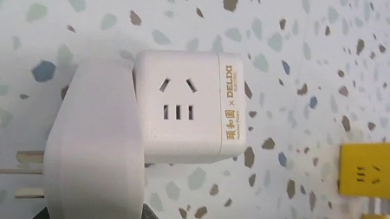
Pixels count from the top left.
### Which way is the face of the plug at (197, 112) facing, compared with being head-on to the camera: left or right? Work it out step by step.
Normal (right, down, forward): (0.30, -0.28, -0.91)
Result: Right

